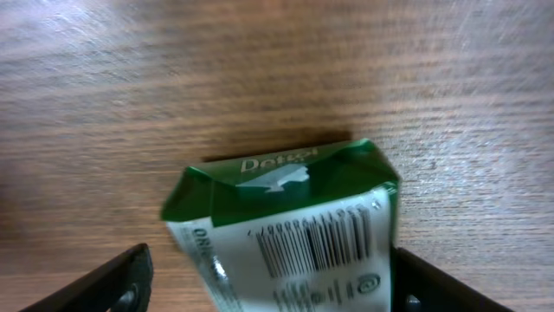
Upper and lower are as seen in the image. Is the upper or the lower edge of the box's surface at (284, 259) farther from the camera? lower
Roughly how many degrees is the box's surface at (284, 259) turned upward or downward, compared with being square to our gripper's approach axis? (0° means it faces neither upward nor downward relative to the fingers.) 0 deg
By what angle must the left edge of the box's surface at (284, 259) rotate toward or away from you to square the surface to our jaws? turn it toward me by 2 deg
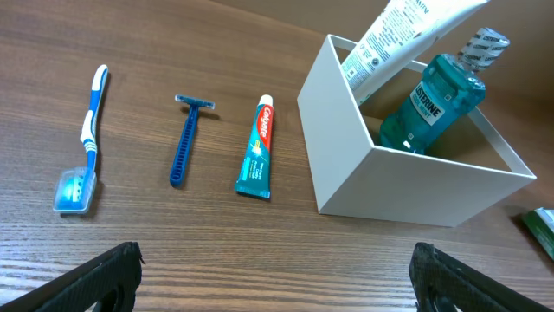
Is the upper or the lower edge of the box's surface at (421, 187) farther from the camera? lower
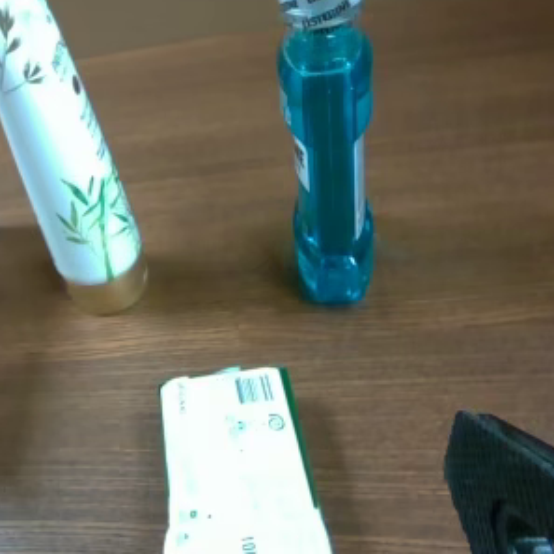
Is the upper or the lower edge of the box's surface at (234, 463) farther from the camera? upper
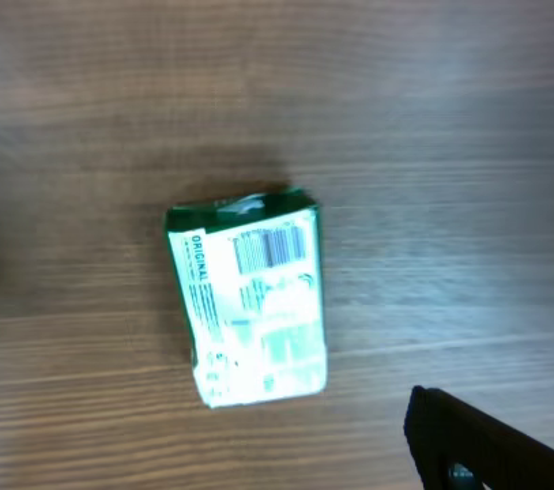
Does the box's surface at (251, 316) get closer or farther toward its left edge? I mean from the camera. closer
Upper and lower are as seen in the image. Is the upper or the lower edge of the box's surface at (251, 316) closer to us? upper
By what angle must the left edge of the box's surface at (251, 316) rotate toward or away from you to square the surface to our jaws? turn it away from me by 4 deg
